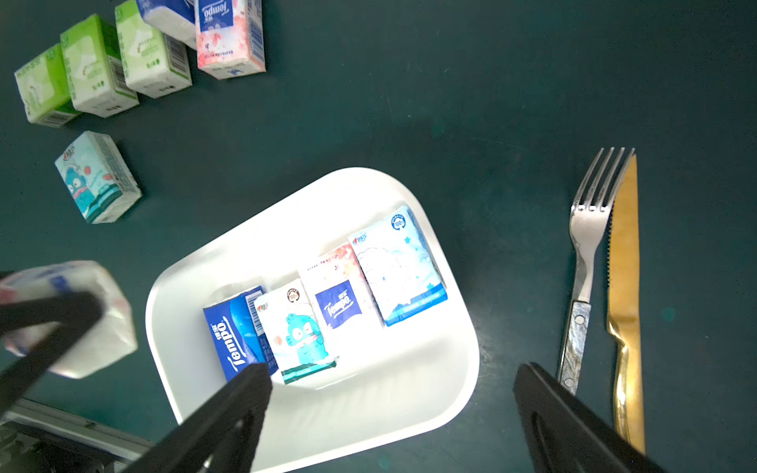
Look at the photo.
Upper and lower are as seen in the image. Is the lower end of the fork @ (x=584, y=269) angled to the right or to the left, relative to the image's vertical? Left
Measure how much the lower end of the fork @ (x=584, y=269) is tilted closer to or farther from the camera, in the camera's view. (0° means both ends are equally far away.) 4° farther
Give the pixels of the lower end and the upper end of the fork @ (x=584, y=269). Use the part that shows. (x=566, y=391) and (x=602, y=147)
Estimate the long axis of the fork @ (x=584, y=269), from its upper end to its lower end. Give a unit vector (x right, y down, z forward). x=-0.13, y=0.99, z=0.05
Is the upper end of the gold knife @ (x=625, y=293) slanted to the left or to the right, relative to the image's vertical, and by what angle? 2° left
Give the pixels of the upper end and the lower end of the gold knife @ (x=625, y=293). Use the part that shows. (x=621, y=156) and (x=630, y=448)
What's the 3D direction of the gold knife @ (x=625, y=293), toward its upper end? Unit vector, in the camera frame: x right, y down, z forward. x=-0.05, y=-1.00, z=-0.03
